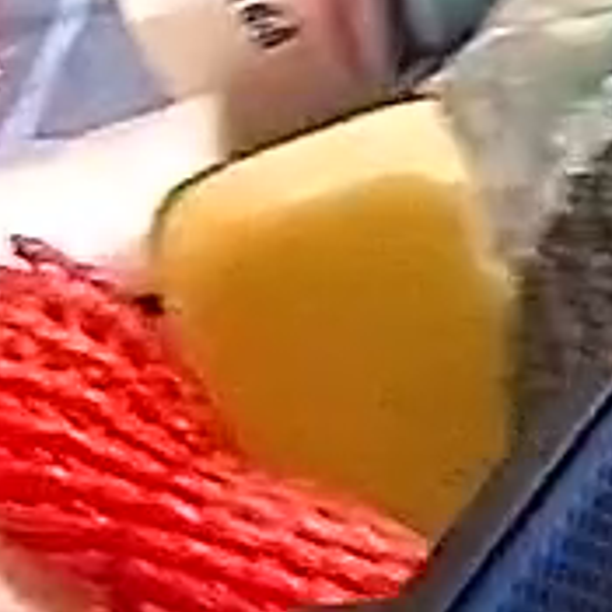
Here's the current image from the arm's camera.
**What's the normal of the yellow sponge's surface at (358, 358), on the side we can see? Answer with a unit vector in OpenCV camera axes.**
[0.00, 0.12, -0.99]

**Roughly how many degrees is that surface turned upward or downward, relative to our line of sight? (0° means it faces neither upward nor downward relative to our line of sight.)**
8 degrees down

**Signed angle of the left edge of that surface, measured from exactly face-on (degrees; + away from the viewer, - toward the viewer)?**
-2

